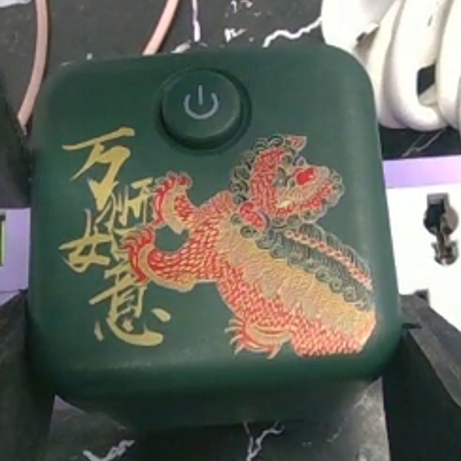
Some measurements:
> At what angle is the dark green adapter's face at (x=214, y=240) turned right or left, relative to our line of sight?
left by 4 deg
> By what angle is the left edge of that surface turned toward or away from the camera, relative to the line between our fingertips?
away from the camera by 1 deg
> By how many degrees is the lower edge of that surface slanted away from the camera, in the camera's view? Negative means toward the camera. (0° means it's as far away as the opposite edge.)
-18
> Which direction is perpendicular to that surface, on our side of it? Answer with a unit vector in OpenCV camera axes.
(-0.05, -0.32, -0.95)
